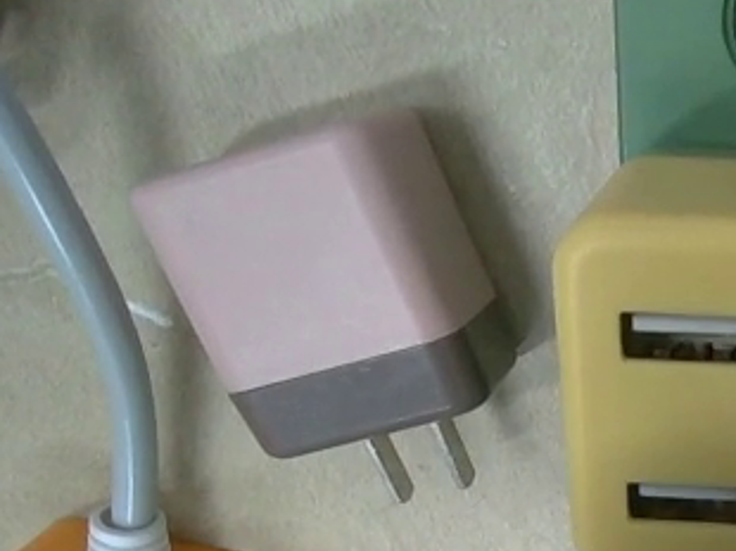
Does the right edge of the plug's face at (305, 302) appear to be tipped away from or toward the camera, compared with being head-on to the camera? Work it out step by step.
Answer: Normal (right, down, forward): (-0.38, 0.24, -0.90)
Result: toward
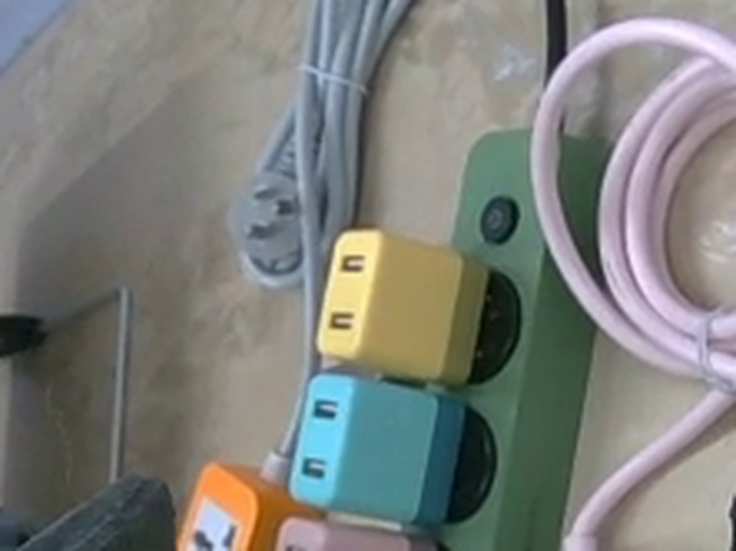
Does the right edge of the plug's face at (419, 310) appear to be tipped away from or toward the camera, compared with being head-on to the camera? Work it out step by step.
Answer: Normal (right, down, forward): (0.53, 0.00, -0.85)
Result: away
